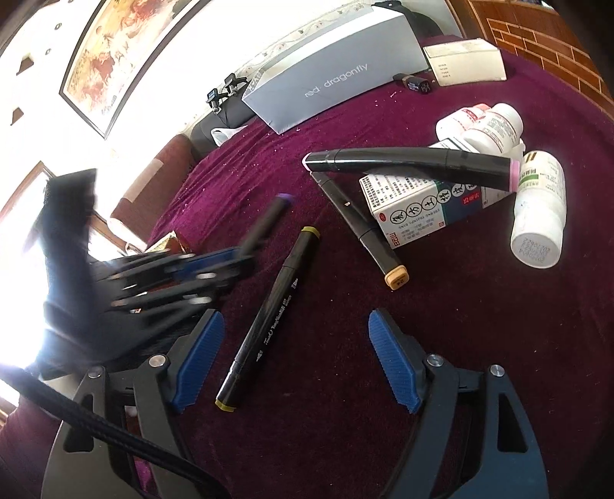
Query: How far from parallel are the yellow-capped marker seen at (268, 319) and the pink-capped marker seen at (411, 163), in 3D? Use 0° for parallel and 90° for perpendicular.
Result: 78 deg
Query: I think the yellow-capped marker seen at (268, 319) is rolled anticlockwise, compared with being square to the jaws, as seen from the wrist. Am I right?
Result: No
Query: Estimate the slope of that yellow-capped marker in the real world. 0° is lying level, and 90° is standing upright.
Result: 1 deg
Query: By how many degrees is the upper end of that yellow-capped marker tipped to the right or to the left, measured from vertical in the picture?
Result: Right by 27 deg
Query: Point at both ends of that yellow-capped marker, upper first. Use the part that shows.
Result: (314, 228) and (221, 409)
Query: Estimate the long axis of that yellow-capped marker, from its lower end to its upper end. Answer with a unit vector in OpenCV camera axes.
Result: x=0.42, y=-0.83, z=0.36
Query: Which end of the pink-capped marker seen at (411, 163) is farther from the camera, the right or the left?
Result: Left
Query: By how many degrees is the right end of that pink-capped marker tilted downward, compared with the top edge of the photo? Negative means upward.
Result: 4
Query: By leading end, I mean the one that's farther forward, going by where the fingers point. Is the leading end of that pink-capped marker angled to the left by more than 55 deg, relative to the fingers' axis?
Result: No
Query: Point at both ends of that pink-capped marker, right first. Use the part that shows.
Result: (517, 178) and (302, 162)
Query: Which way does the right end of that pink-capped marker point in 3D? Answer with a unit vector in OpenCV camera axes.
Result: x=0.64, y=0.25, z=-0.73
